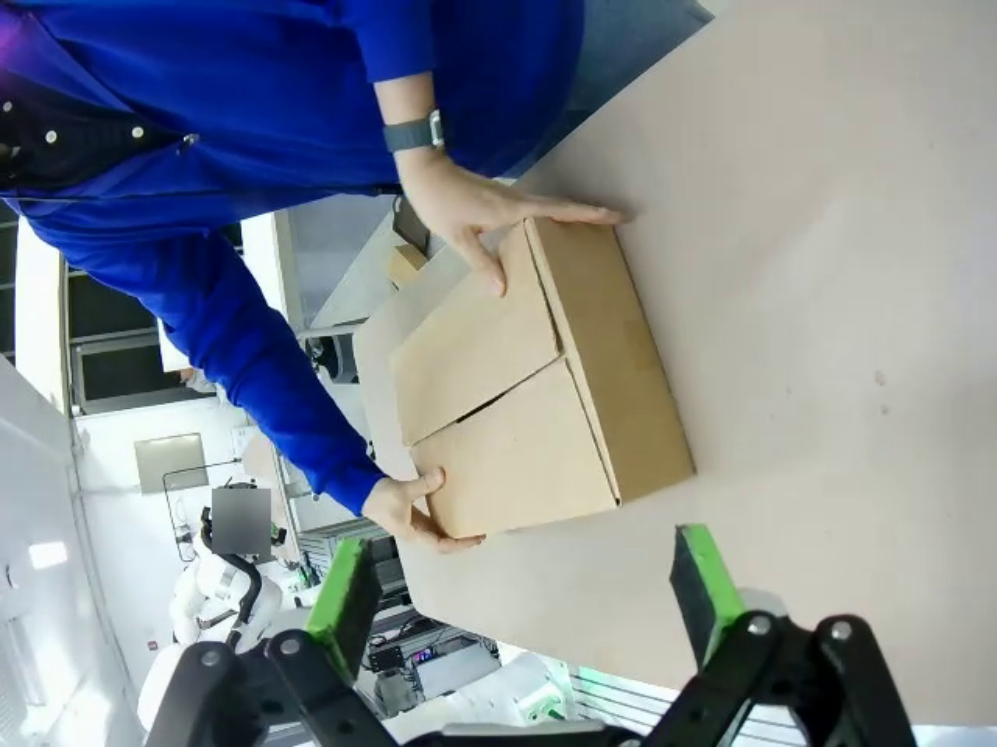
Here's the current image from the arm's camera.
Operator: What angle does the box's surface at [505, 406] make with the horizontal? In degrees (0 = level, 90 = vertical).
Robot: 1 deg
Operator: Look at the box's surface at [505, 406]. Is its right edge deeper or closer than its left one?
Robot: Closer
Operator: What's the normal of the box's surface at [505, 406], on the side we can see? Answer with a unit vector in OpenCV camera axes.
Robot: x=-0.82, y=0.14, z=-0.55
